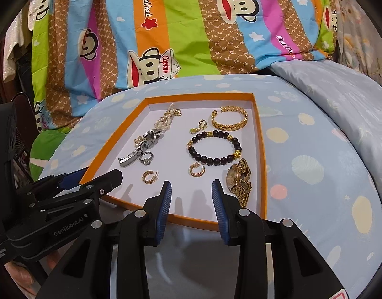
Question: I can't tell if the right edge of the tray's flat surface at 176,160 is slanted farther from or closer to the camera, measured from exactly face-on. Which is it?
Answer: closer to the camera

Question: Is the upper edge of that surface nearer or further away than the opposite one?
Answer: further away

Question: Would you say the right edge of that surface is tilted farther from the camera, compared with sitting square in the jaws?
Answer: no

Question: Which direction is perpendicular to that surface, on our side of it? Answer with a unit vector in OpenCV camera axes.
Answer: [-0.17, -0.69, -0.70]

